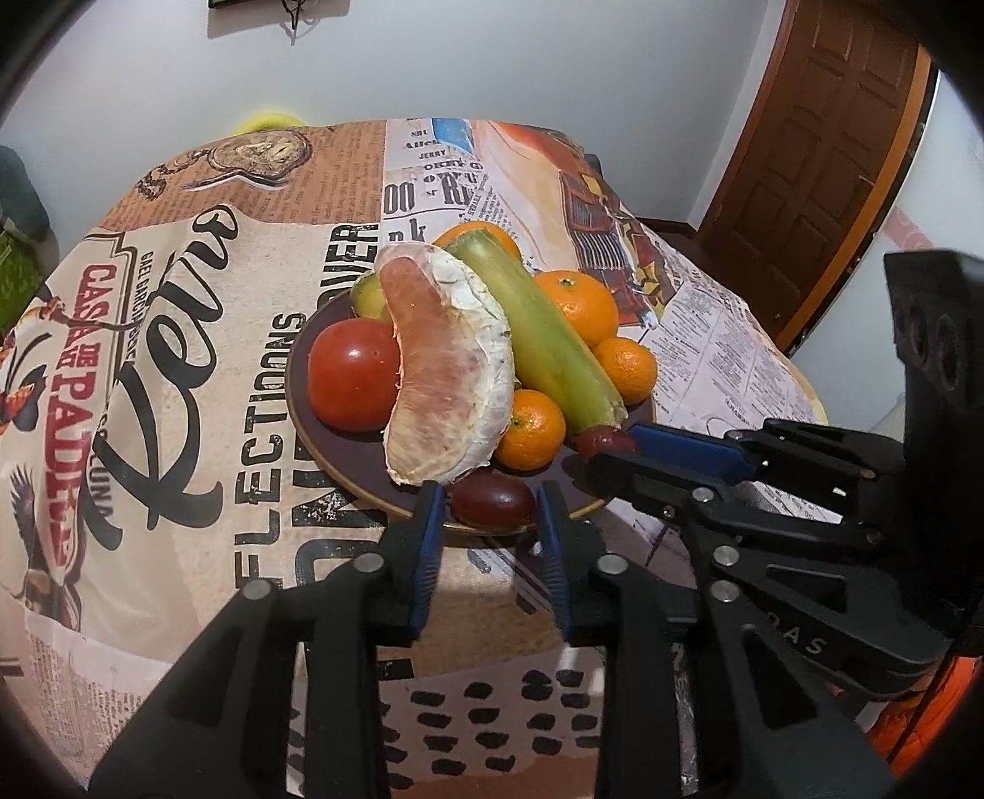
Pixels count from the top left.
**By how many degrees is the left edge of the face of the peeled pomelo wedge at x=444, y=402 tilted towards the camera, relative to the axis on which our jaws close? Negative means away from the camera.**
-15

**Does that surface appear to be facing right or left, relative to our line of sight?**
Left.

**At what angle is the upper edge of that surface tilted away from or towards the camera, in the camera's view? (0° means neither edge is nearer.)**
Away by 14 degrees.

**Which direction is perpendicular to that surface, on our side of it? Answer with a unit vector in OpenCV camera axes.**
x=-0.24, y=-0.24, z=-0.94

